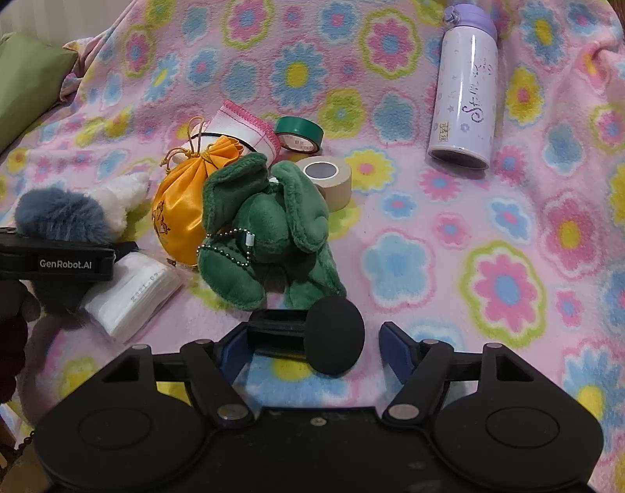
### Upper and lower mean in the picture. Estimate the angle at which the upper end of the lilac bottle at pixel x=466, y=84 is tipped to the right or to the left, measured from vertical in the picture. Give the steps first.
Ends: upper x=467, y=3; lower x=457, y=165
Result: 3 deg right

